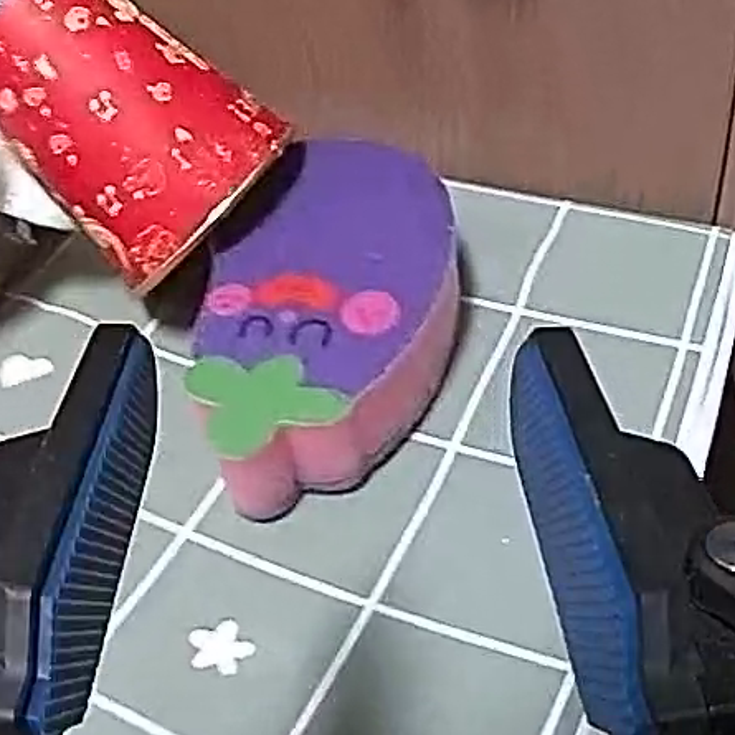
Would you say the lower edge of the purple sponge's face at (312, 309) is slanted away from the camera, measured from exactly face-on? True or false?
False
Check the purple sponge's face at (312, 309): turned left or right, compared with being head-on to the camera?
Left
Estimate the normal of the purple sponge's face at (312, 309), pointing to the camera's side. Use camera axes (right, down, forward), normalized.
[-0.11, -0.58, -0.81]
